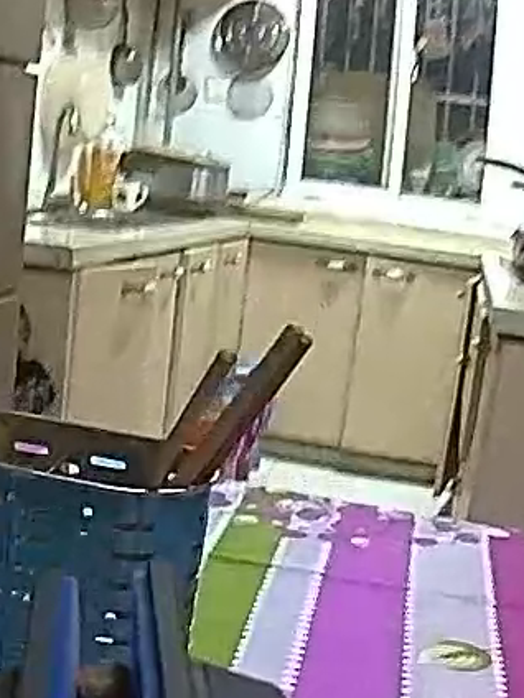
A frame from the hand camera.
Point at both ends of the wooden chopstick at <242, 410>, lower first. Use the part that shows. <180, 489> and <303, 330>
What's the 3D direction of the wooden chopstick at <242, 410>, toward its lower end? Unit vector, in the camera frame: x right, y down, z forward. (-0.54, 0.72, 0.43)
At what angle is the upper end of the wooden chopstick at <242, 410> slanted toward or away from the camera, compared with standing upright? 17° toward.
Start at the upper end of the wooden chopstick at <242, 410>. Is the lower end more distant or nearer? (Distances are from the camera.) More distant.
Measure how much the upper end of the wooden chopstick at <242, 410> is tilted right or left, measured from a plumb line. 27° right.
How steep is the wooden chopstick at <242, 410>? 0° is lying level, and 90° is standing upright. 59°.
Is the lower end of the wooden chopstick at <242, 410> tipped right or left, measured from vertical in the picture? Left.
